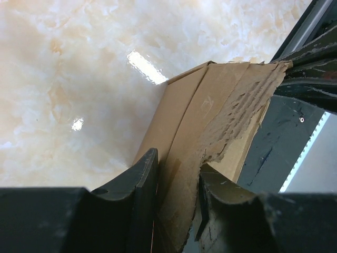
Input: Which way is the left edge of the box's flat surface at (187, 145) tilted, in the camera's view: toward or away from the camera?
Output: Away from the camera.
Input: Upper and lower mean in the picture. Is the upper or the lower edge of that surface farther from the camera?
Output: The upper edge.
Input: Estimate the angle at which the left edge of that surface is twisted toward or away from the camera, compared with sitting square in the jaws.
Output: 56° away from the camera.
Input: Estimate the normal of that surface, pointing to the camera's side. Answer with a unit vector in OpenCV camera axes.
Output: x=-0.84, y=-0.44, z=-0.32
